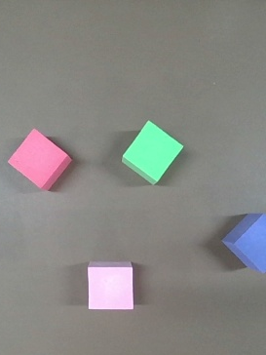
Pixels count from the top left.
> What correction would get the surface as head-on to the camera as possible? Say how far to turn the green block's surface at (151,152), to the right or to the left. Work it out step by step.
Normal (right, down, forward): x=0.09, y=-0.07, z=-0.99
Result: Turn it 8 degrees to the left.
